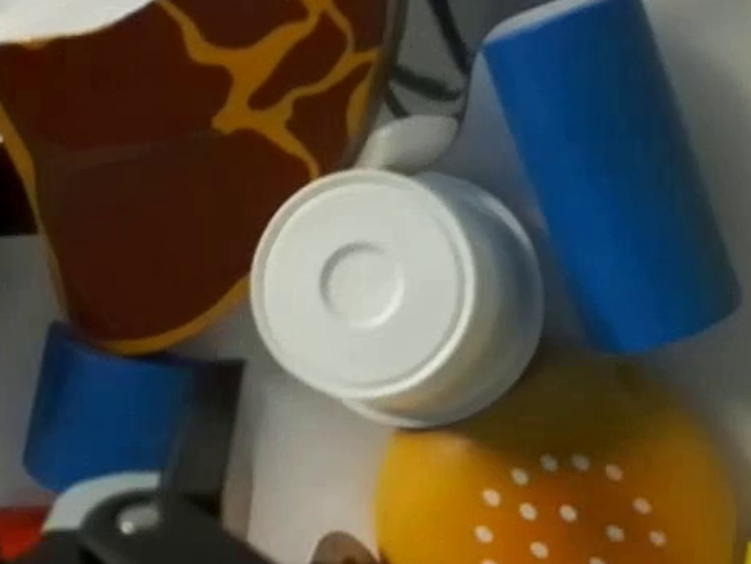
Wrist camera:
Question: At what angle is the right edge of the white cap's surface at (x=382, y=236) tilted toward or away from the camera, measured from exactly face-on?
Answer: 13° toward the camera

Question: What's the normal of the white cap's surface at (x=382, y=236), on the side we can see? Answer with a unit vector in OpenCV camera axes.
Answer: [-0.22, 0.01, -0.97]

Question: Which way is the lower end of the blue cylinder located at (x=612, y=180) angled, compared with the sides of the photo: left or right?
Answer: right

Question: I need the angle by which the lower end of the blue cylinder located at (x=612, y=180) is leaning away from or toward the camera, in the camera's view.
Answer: 1° away from the camera

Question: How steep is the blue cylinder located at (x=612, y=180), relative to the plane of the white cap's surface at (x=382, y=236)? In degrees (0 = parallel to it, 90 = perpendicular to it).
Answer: 6°

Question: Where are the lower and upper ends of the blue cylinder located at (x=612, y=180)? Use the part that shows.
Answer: (x=674, y=345) and (x=551, y=15)

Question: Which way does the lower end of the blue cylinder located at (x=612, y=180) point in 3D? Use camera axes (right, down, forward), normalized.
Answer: [0.35, 0.94, 0.03]

